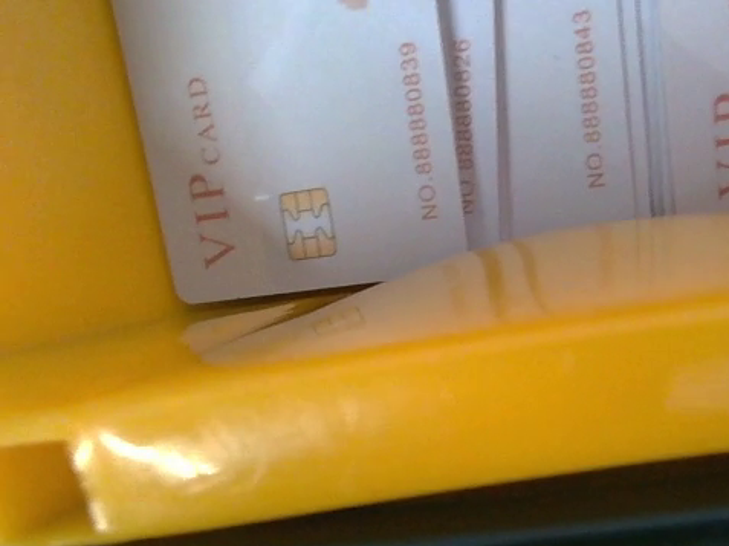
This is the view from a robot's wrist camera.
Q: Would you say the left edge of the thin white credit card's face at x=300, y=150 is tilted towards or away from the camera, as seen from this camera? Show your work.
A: Normal (right, down, forward): (-0.33, 0.06, -0.94)
Result: Away
